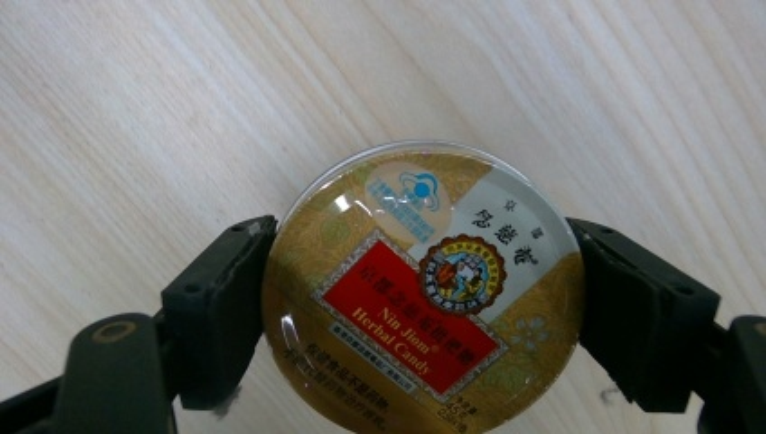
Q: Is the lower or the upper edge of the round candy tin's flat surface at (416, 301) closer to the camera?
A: upper
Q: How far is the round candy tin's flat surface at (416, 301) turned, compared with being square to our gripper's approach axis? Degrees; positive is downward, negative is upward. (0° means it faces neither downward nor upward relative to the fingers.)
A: -4
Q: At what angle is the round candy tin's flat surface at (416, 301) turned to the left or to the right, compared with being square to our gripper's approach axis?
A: 1 degree right
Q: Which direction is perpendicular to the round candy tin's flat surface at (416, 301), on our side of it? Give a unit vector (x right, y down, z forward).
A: [0.03, 0.24, -0.97]
